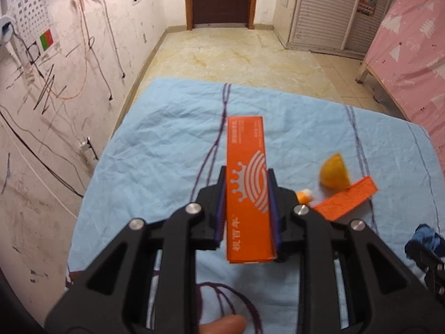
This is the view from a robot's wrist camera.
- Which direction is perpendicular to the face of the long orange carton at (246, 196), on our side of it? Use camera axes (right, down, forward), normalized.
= [-0.09, -0.36, -0.93]
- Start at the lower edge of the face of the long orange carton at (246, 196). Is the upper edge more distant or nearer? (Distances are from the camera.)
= More distant
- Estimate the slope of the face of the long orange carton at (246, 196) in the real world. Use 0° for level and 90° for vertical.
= 8 deg
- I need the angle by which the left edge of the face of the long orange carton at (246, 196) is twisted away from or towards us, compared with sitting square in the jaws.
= Towards by 1 deg
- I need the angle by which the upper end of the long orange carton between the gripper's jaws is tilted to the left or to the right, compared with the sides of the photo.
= Left by 2 deg
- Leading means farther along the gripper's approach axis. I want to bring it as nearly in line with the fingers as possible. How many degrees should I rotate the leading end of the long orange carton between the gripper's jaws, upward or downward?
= Turn it down by 43 deg
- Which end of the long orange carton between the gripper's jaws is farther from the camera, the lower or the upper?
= Upper
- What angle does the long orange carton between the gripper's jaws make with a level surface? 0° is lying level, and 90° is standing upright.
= 6 deg
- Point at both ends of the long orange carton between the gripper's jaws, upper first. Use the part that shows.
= (245, 115) and (250, 263)
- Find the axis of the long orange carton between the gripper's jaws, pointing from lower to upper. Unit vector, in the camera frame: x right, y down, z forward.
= [0.03, -0.93, 0.36]
